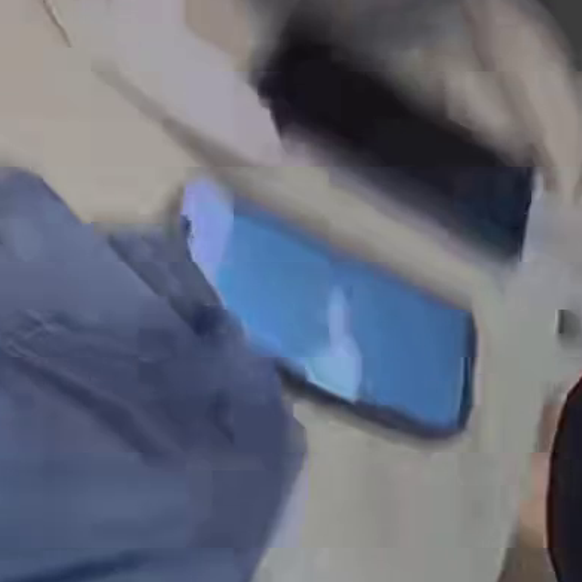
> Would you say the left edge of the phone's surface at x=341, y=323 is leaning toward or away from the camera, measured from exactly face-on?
Toward the camera.
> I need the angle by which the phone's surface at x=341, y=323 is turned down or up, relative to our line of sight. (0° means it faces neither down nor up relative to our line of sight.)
Up by 21 deg.
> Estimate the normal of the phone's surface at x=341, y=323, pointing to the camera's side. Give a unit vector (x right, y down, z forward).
(0.48, -0.33, -0.81)
